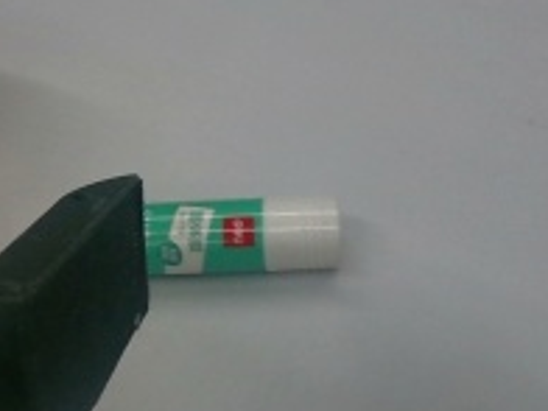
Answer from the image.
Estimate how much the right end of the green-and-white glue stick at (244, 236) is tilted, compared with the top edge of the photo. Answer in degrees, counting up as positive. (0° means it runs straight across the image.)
2
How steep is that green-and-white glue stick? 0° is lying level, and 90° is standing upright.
1°
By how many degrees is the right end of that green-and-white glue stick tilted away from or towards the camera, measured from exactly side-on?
4° towards
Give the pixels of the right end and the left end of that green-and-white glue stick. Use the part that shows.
(339, 232) and (146, 240)
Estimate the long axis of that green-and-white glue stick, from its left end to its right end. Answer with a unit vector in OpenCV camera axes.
[1.00, -0.04, -0.02]
